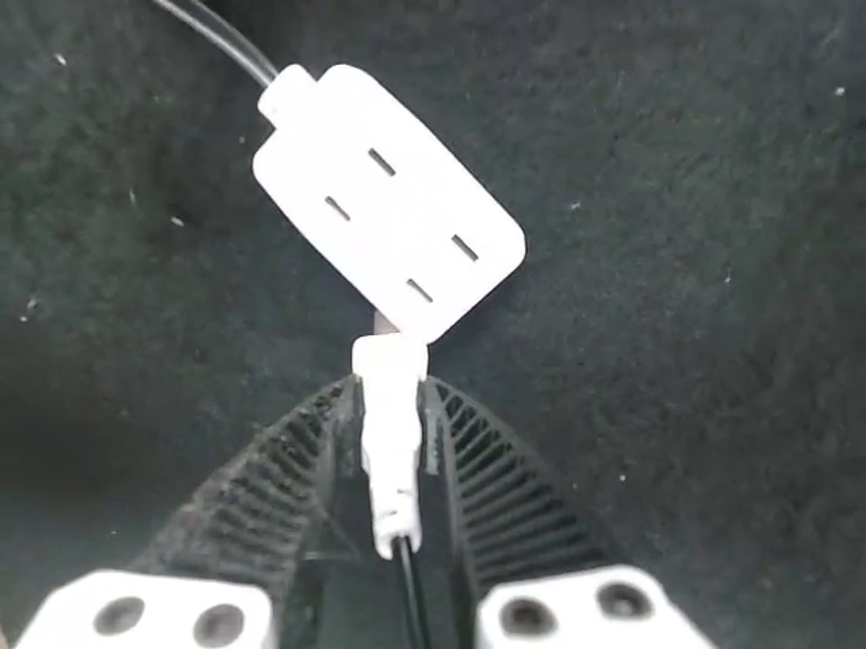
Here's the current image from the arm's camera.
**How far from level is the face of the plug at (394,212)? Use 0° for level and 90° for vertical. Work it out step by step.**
Normal (right, down, forward): x=-0.04, y=0.36, z=-0.93
Up: x=-0.05, y=0.31, z=-0.95
Result: 3°

